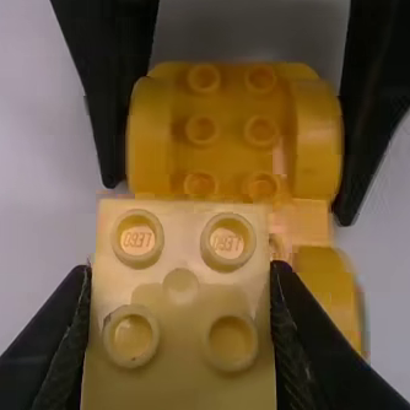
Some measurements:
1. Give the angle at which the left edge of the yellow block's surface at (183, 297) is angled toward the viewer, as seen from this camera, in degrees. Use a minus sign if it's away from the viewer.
0
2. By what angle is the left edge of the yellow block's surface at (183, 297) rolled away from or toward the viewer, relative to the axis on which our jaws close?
2° away
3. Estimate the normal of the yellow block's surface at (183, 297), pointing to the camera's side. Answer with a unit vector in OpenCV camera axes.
x=0.04, y=-0.20, z=-0.98
